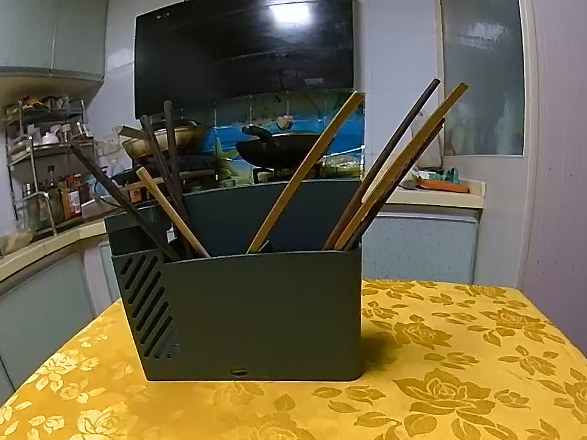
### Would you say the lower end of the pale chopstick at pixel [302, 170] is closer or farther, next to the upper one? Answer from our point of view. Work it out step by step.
Ends: lower [250, 254]; upper [360, 92]
Axis, upper to lower (right, down, forward): x=-0.46, y=0.73, z=0.50
Result: Farther

